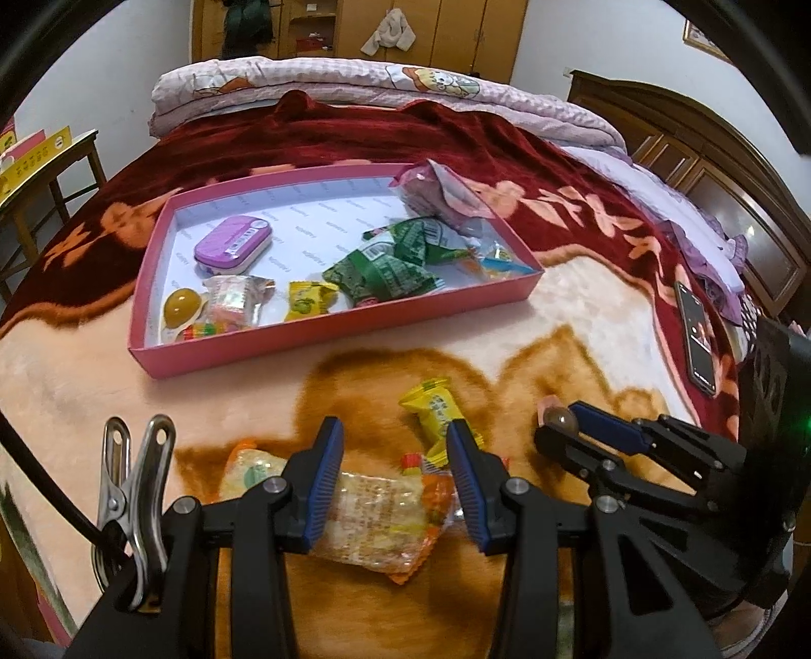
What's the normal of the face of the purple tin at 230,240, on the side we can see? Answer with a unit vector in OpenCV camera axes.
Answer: [0.19, -0.59, -0.78]
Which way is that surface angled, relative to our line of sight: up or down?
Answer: up
